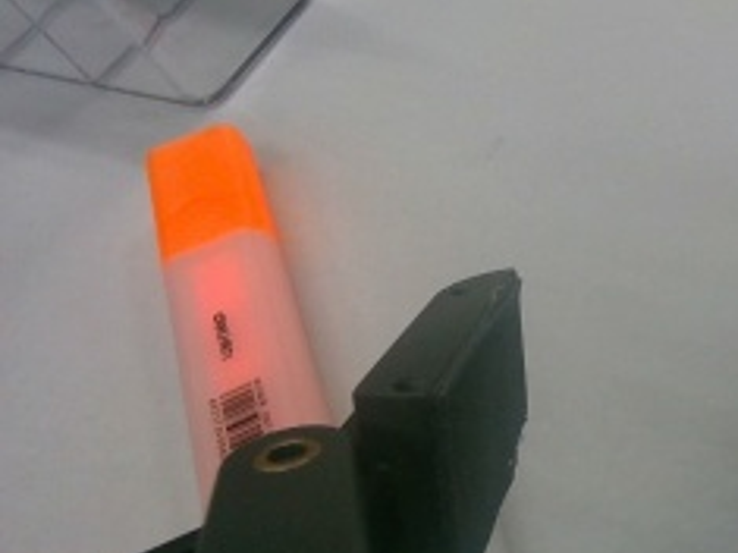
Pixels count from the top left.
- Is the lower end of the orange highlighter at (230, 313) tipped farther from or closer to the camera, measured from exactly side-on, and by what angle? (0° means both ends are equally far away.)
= Closer to the camera by 42 degrees.
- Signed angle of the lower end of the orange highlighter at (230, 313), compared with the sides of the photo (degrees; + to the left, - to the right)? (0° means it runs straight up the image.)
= -11
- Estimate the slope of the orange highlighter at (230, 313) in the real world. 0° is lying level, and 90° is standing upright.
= 1 degree.
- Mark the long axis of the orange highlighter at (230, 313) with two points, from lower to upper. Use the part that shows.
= (264, 489) and (195, 127)
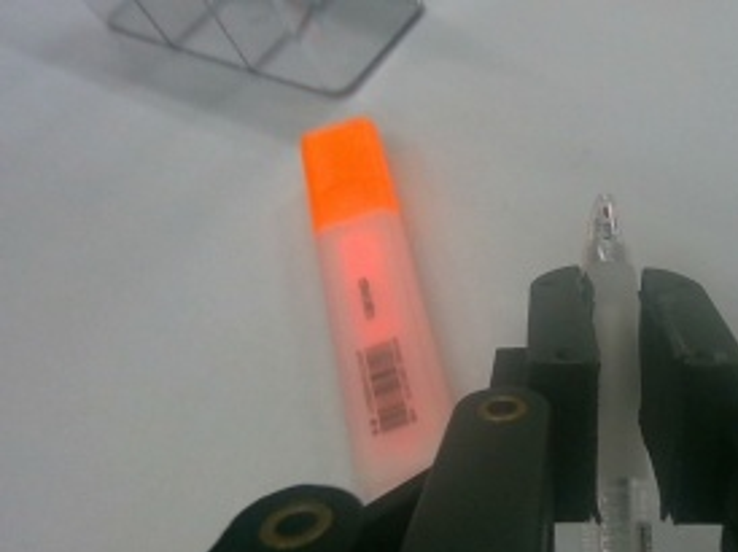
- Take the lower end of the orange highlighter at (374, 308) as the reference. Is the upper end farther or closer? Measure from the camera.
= Farther.
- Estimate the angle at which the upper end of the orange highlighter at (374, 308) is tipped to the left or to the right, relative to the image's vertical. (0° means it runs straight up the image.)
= To the left by 13 degrees.
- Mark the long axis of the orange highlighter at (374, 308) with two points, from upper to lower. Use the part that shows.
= (332, 121) and (416, 485)
